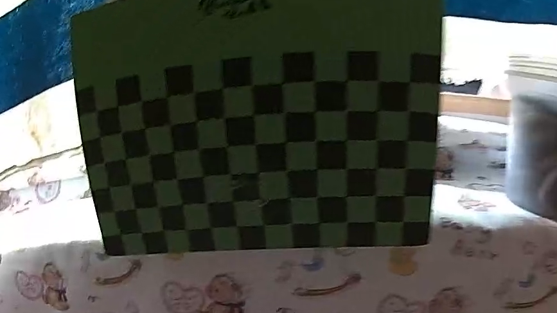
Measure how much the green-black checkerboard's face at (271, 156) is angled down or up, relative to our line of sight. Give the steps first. Normal (right, down, forward): (-0.13, 0.24, -0.96)
Result: down by 14°
